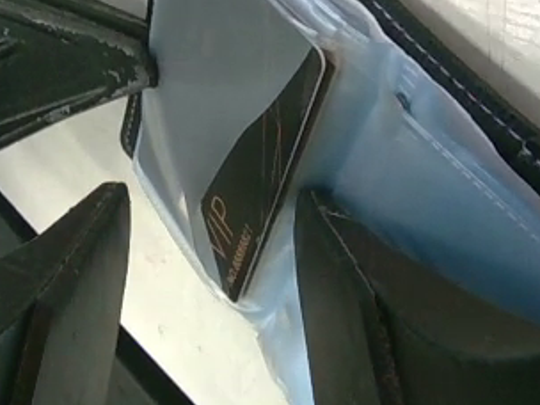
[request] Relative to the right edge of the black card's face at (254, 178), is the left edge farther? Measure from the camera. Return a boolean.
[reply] True
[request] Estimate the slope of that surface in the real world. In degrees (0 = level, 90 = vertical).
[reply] 4 deg
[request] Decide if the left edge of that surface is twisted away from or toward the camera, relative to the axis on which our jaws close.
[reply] Away
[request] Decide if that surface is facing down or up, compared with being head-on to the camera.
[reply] Down
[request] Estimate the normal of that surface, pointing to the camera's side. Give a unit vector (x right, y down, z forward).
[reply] [-0.79, 0.28, -0.55]
